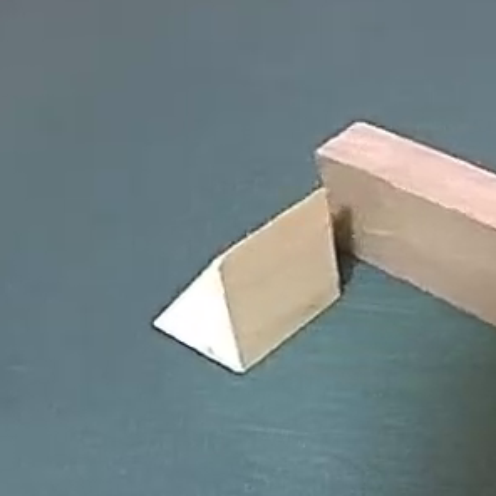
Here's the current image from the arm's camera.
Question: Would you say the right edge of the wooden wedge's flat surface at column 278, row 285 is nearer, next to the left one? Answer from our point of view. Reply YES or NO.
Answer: NO

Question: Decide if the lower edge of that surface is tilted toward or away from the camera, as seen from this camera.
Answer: Away.

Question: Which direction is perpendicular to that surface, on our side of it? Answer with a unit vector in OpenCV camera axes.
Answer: x=0.68, y=0.32, z=-0.66

